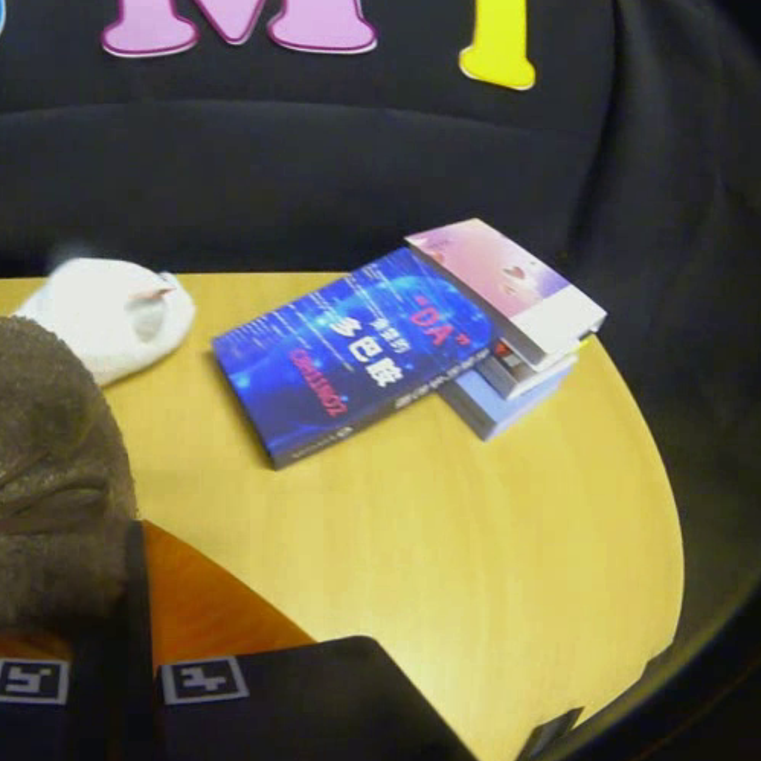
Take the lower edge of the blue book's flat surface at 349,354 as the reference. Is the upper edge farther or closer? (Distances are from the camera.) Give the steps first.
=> Normal (right, down, forward): (0.02, -0.56, -0.83)
Result: farther
